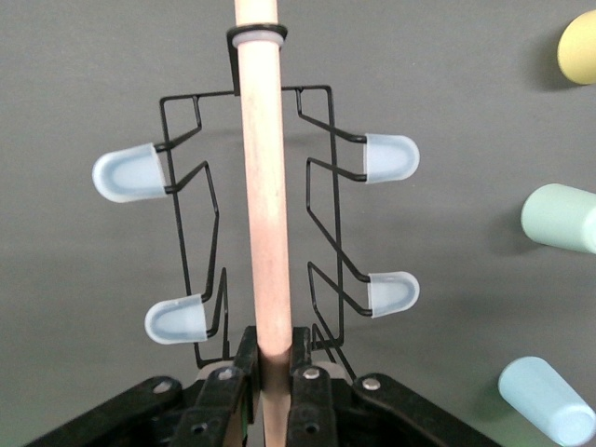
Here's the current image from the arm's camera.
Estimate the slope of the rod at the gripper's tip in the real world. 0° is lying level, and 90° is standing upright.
0°
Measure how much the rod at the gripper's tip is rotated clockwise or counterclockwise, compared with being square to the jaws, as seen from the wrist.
CCW by 1°
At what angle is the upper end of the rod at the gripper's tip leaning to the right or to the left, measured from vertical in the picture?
Left by 3°
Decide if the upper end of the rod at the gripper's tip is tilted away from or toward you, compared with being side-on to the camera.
Toward
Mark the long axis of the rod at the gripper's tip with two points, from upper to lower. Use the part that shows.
x=258, y=41 and x=279, y=446
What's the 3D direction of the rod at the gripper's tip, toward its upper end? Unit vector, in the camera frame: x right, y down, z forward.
x=-0.03, y=-0.98, z=-0.20
